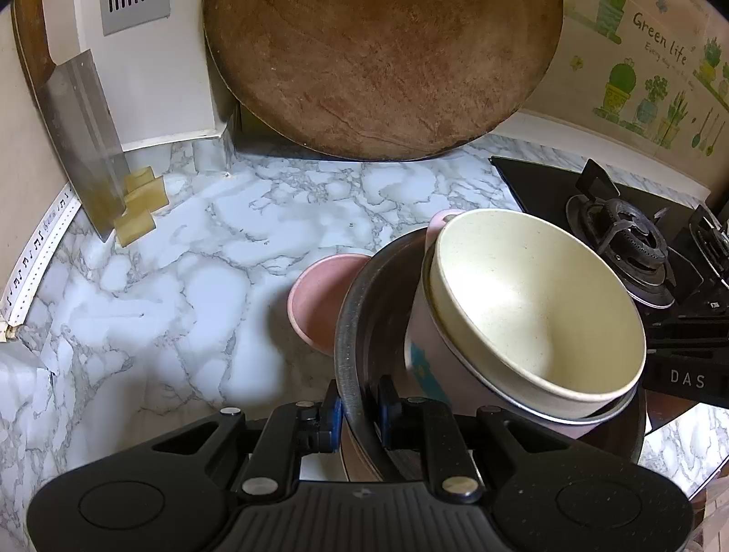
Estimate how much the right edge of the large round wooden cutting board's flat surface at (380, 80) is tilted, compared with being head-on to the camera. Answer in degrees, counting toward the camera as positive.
-14
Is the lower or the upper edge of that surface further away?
the lower edge
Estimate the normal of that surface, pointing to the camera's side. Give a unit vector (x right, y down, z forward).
[0.19, 0.79, -0.58]
